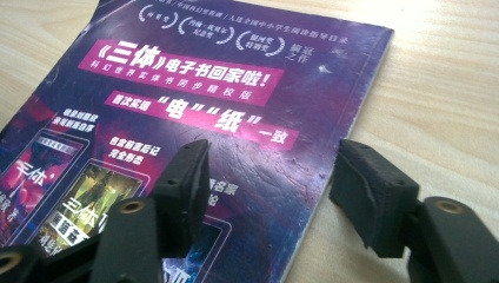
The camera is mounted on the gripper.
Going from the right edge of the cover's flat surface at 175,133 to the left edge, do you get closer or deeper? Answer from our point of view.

Deeper

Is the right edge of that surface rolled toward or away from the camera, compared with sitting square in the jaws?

Toward

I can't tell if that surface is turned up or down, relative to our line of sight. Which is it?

Up

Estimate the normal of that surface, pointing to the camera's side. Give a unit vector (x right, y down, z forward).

[-0.19, -0.42, -0.89]

